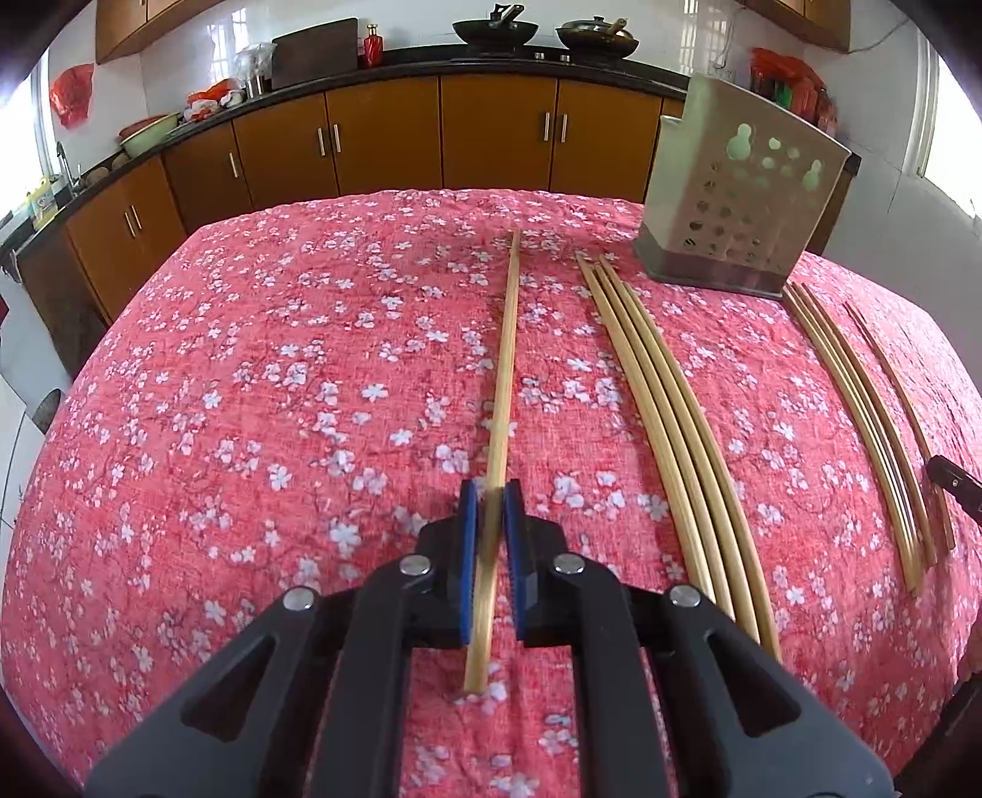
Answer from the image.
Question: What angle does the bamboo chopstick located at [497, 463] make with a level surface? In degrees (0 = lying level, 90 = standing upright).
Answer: 1 degree

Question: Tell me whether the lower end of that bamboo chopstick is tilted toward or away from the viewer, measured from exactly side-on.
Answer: Toward

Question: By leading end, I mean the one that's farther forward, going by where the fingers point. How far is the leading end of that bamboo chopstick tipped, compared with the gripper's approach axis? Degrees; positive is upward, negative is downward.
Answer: 36

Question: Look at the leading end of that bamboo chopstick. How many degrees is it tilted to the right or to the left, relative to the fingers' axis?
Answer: Right by 6 degrees

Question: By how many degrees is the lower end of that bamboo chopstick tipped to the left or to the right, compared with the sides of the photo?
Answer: Left by 5 degrees

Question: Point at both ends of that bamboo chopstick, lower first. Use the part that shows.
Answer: [474, 693] and [516, 231]

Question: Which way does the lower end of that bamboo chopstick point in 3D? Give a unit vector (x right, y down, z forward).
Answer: (-0.09, 0.77, -0.63)

